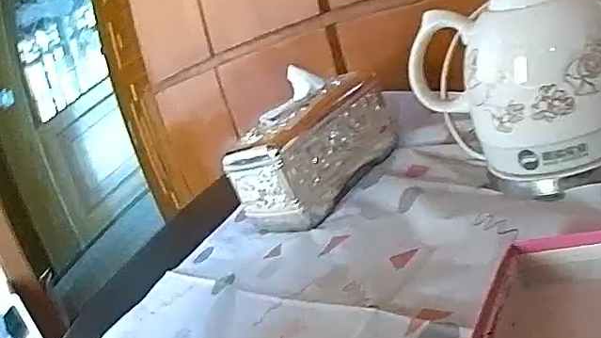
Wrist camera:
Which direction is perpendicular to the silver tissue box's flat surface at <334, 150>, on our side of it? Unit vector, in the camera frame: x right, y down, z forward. x=0.58, y=-0.04, z=-0.81
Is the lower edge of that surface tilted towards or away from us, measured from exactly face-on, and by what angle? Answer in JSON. {"direction": "towards", "degrees": 4}
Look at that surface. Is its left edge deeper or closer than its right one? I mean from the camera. closer
